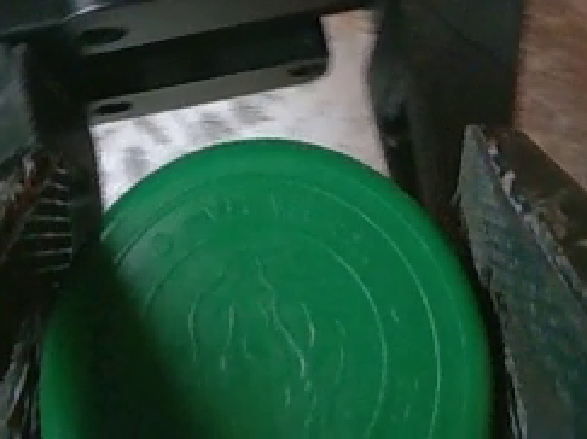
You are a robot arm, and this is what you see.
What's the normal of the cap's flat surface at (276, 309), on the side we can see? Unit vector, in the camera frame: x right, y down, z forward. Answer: (-0.03, -0.04, -1.00)
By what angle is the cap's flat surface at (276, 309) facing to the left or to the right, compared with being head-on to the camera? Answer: 3 degrees to the left
